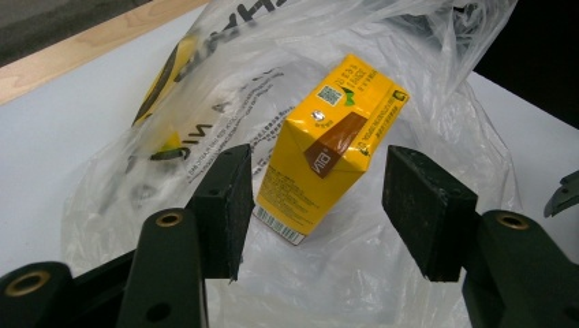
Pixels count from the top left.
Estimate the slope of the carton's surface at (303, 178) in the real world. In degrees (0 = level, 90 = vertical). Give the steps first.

Normal (right, down, forward): (-0.52, 0.65, -0.56)
Up: (0.20, -0.50, -0.84)
Result: 87 deg.

